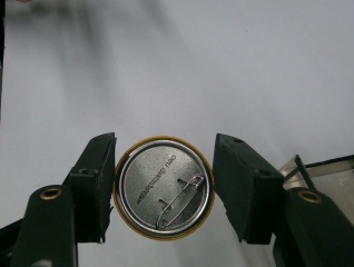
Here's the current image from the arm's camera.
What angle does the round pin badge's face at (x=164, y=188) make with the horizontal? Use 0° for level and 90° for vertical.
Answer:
13 degrees.
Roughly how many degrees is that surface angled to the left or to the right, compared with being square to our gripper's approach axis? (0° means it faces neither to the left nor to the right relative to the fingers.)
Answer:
1 degree left.
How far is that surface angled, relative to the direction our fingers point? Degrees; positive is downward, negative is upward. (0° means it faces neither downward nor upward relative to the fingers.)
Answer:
-34
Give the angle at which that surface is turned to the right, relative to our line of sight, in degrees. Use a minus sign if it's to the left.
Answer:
5
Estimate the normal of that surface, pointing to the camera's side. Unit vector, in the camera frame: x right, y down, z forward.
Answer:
x=0.13, y=-0.28, z=-0.95
